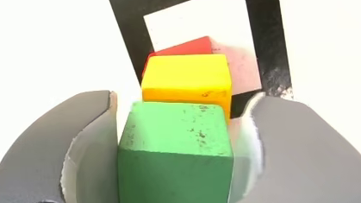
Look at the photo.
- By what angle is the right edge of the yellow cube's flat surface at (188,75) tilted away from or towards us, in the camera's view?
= towards us by 2 degrees
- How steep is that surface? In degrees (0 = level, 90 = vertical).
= 86 degrees
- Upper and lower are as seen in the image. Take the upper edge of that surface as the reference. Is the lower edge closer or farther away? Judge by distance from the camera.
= closer
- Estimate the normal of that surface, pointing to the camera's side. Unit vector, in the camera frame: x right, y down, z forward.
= x=-0.02, y=-0.86, z=-0.51
